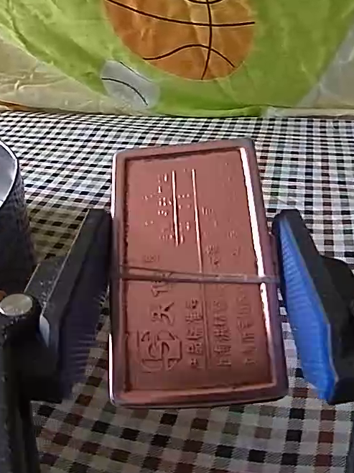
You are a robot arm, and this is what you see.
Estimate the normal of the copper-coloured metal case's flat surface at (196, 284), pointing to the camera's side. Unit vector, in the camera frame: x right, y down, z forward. (-0.11, -0.38, -0.92)
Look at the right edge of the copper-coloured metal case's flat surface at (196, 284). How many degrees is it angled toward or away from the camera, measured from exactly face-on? 4 deg toward
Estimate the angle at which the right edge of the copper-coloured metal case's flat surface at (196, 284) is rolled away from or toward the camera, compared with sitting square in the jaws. 5 deg toward
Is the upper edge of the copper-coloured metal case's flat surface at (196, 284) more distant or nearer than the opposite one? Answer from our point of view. More distant
